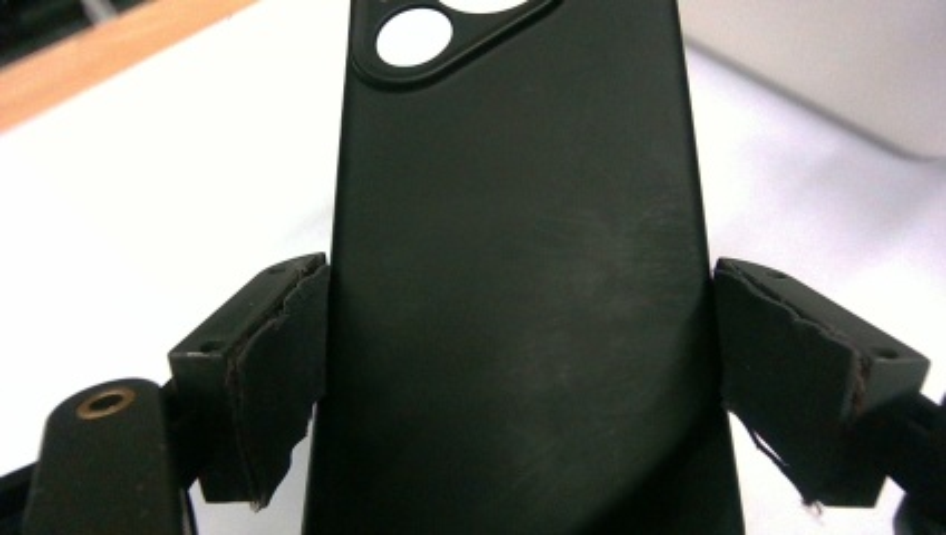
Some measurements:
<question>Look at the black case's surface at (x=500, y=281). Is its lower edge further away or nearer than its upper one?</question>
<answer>Nearer.</answer>
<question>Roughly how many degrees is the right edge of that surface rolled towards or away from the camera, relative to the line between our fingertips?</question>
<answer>3° towards the camera.</answer>
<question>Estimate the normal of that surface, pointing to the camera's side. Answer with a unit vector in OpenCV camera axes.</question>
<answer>(-0.04, -0.25, -0.97)</answer>
